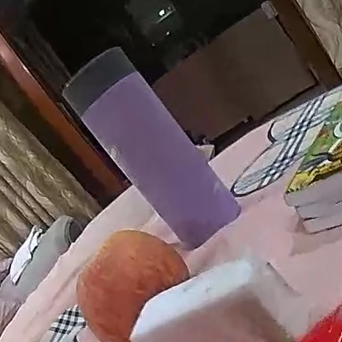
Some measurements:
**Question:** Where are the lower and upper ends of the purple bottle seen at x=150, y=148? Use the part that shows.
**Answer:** x=217, y=233 and x=87, y=63

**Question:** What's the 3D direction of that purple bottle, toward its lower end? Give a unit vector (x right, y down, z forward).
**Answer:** [0.62, 0.78, 0.09]

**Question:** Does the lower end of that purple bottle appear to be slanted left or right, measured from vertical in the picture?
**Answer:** Right

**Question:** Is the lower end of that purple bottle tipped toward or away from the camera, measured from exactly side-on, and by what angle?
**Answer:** Away from the camera by 1 deg

